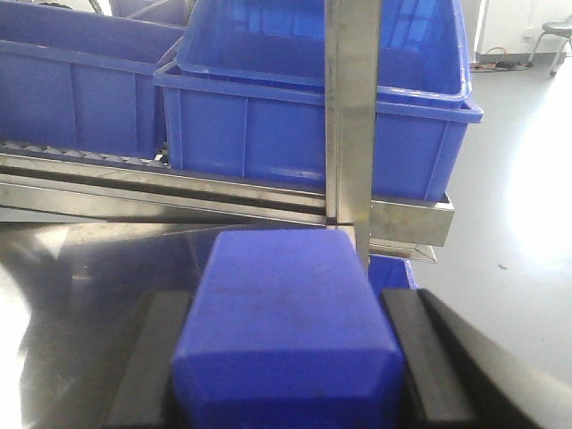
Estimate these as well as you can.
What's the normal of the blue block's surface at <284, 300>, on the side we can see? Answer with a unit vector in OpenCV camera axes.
[-0.03, -0.91, -0.41]

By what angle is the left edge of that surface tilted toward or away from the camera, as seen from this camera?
away by 3 deg

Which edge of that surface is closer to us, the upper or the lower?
lower

